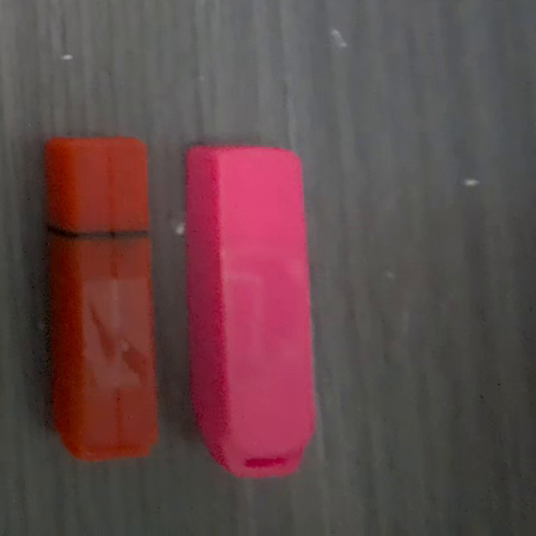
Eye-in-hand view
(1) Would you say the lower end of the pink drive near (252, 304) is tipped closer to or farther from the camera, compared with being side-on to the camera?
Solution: Farther
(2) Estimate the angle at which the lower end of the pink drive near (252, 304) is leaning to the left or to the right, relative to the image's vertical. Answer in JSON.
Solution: {"direction": "right", "degrees": 1}
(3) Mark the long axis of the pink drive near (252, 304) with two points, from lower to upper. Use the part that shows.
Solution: (255, 484) and (250, 145)
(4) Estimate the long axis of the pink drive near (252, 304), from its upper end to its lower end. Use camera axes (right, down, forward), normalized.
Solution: [-0.09, 0.98, 0.16]
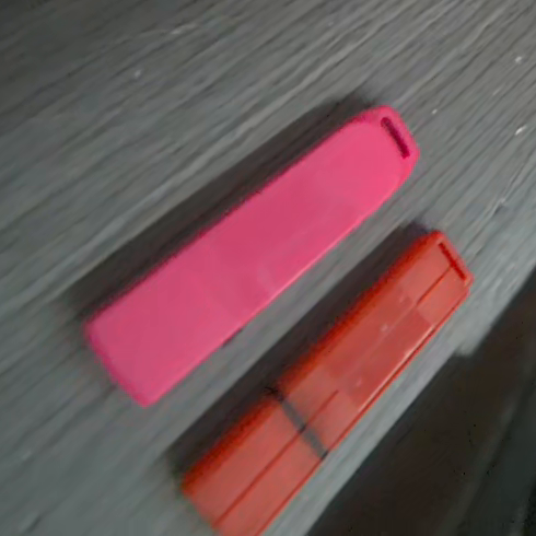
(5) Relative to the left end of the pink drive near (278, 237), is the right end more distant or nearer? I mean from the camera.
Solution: More distant
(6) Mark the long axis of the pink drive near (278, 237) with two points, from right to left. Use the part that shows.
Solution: (408, 130) and (110, 375)
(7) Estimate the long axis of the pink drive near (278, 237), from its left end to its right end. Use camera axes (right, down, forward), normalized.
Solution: [0.78, -0.62, 0.14]
